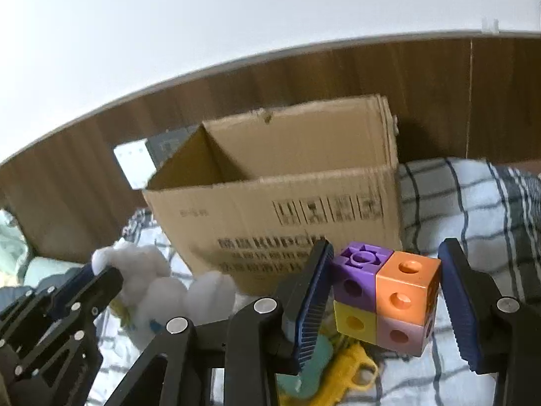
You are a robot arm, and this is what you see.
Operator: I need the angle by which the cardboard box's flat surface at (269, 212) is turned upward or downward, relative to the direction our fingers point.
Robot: down by 19 degrees
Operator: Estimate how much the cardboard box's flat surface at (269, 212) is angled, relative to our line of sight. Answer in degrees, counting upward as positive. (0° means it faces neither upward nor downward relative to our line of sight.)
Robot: -43
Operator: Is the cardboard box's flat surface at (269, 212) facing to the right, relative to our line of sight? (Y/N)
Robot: N
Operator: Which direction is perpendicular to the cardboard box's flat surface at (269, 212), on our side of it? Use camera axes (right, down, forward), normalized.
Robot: [-0.25, 0.64, -0.72]
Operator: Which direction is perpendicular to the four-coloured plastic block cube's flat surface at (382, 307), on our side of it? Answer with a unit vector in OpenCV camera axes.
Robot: [-0.64, 0.39, -0.66]
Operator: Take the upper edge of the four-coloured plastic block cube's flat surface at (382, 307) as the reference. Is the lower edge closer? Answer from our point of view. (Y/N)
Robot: N
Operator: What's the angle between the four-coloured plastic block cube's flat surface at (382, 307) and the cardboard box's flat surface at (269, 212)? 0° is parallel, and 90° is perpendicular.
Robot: 27 degrees
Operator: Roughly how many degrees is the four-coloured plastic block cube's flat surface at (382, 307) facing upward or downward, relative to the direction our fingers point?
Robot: down by 4 degrees
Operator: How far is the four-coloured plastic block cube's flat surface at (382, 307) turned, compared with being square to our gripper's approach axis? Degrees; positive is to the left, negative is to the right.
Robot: 21
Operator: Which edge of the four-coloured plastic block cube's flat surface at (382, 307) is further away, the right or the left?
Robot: left
